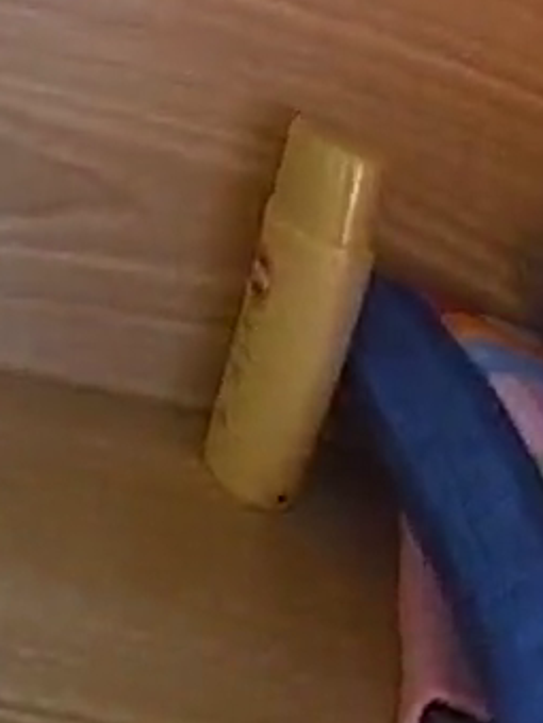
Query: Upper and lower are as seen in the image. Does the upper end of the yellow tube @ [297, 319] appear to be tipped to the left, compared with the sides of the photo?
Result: no
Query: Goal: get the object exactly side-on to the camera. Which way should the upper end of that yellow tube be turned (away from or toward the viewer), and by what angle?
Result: turn it away from the viewer by 19°
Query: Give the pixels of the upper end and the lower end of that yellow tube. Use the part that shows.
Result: [342, 132] and [243, 505]
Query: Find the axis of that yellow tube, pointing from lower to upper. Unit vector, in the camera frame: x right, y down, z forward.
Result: (0.29, -0.89, -0.36)
